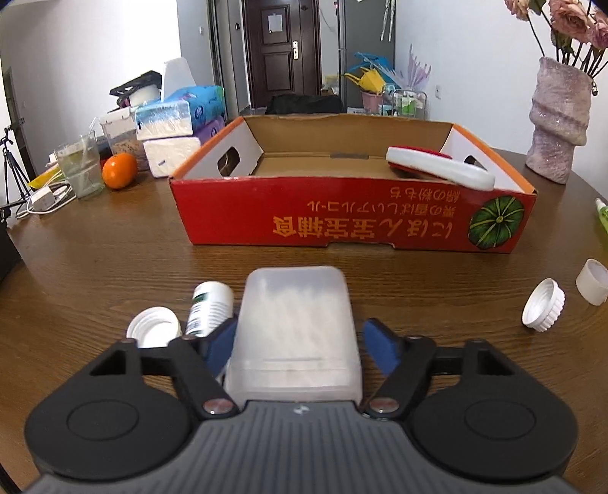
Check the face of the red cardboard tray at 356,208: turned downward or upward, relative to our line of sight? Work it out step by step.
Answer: Normal (right, down, forward): [-0.09, 0.67, -0.74]
Result: Downward.
